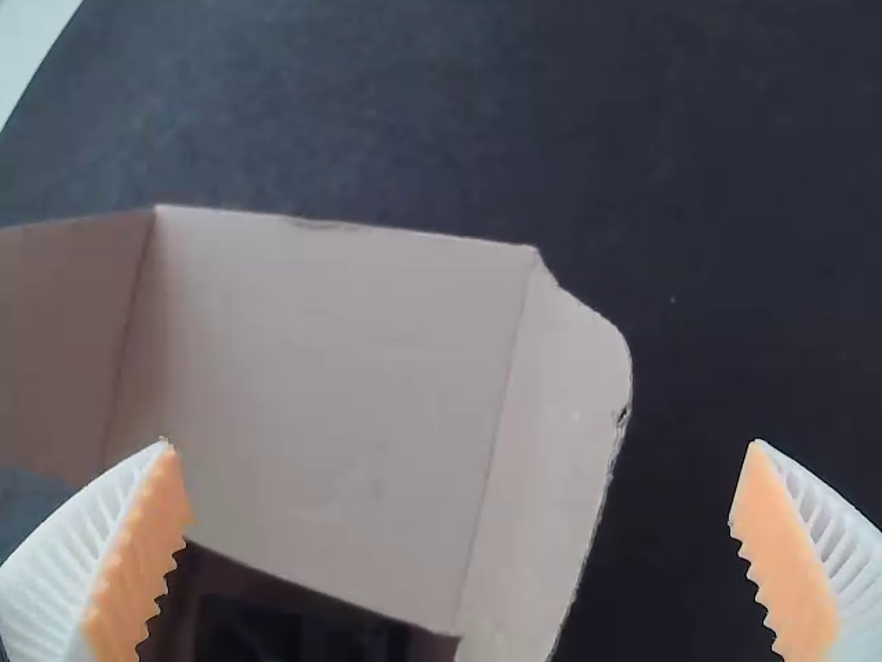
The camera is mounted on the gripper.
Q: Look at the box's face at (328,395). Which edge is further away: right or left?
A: Left
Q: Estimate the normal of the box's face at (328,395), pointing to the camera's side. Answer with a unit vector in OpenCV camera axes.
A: (-0.32, -0.18, -0.93)
